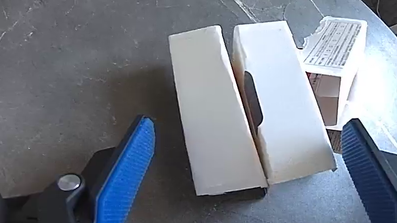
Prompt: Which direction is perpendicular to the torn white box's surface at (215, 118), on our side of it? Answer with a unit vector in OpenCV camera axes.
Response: (-0.23, -0.25, -0.94)

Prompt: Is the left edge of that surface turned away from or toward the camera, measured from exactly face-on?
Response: Away from the camera

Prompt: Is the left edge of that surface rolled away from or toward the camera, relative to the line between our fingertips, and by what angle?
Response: Away from the camera by 6°

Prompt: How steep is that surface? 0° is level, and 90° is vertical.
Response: 36°

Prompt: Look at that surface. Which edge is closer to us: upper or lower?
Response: The lower edge

